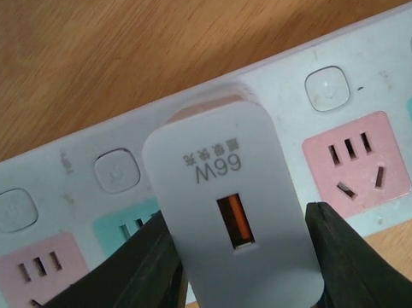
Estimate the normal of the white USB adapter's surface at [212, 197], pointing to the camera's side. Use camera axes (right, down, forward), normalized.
[-0.10, 0.27, -0.96]
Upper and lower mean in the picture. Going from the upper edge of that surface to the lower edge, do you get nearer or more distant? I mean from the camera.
More distant
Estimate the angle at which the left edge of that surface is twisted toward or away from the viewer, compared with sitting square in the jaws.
Toward the viewer by 2°
